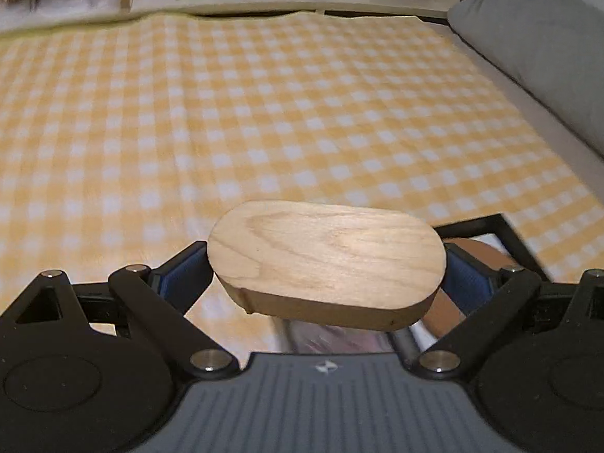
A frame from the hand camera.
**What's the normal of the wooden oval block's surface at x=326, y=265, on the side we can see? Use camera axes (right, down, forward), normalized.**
x=-0.09, y=-0.75, z=-0.66

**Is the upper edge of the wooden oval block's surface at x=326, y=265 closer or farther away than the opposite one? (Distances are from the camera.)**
Farther away

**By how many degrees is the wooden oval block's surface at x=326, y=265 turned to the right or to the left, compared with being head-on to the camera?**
To the left by 4°

